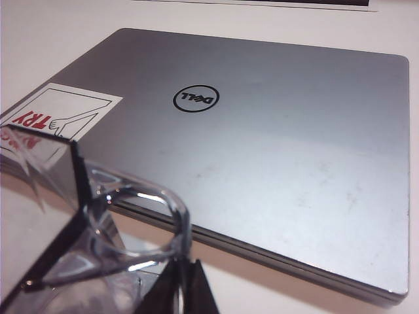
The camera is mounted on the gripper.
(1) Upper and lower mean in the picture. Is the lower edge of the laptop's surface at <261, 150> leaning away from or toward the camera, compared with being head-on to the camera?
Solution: toward the camera
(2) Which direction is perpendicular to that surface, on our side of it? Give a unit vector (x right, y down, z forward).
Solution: [-0.10, -0.69, -0.72]
